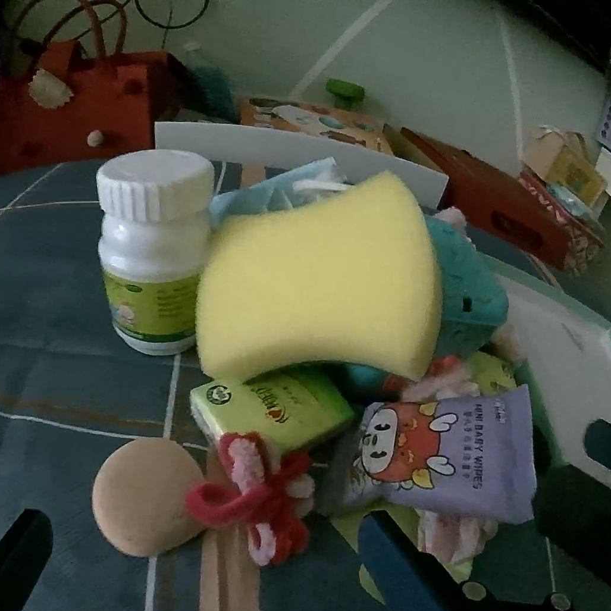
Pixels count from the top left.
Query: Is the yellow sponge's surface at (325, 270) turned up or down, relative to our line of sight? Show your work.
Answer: Normal (right, down, forward): (-0.45, -0.36, -0.82)
Result: up
